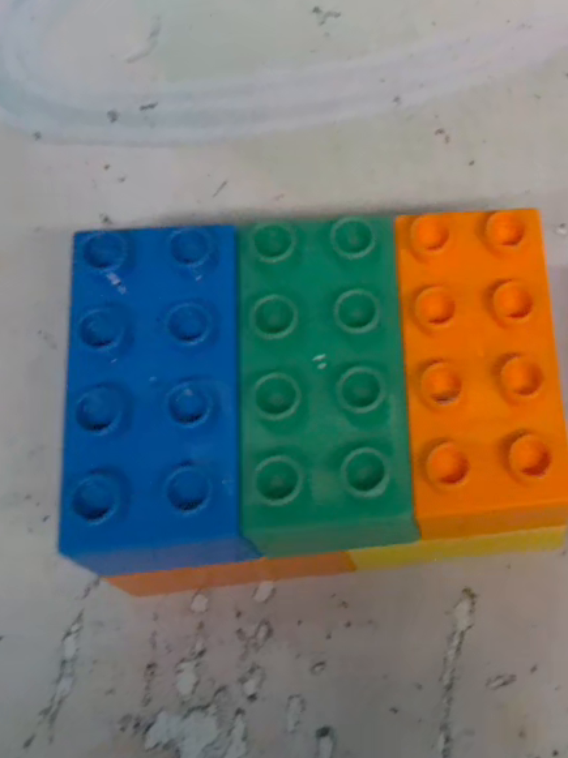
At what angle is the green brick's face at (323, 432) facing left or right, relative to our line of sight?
Left by 11°

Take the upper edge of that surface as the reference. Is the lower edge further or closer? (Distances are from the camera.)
Closer

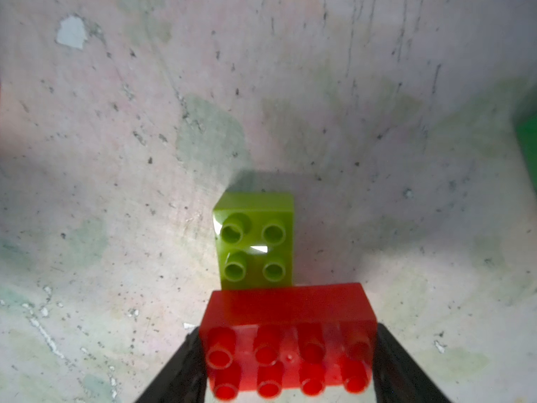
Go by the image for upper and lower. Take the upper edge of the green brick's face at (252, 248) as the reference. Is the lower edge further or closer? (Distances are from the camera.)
Further

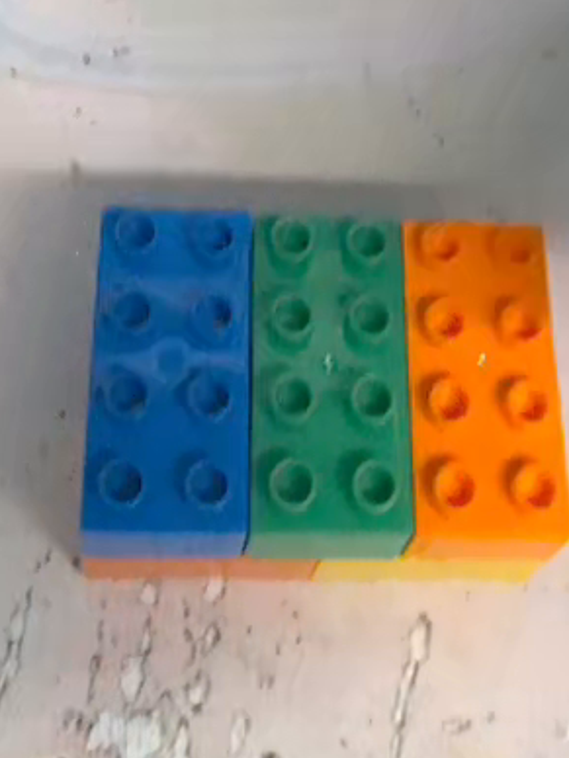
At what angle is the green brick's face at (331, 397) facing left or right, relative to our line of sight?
Right by 6°

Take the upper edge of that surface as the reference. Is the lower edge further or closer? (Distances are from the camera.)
Closer

